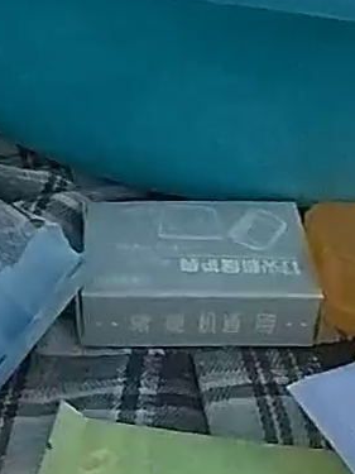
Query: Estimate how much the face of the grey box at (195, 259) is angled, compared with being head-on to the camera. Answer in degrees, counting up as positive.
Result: 52
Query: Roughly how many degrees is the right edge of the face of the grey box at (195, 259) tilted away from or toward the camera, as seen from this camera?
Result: 6° away
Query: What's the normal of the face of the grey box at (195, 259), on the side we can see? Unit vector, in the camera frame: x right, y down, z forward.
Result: (0.05, -0.81, -0.59)
